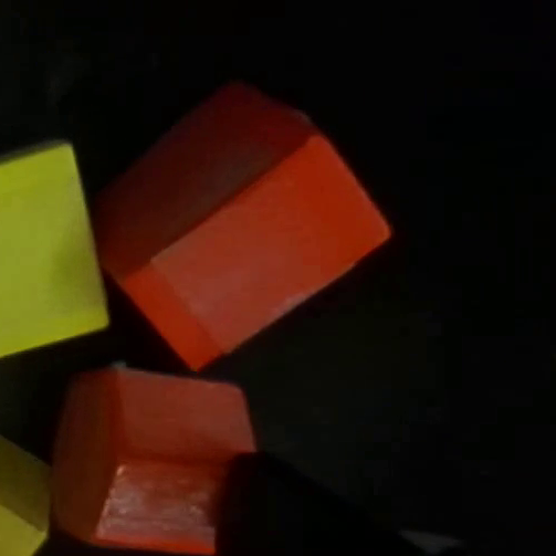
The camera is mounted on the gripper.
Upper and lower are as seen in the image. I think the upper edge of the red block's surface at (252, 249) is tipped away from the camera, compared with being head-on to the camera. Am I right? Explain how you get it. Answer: Normal (right, down, forward): x=0.40, y=0.27, z=-0.88
Result: no
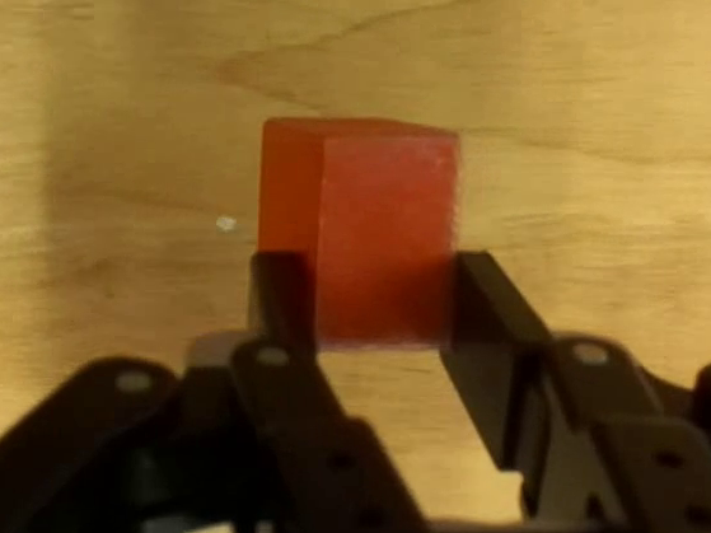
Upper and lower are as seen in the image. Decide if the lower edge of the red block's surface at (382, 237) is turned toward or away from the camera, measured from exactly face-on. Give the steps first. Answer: Normal (right, down, forward): x=0.32, y=0.20, z=-0.93
Result: away from the camera
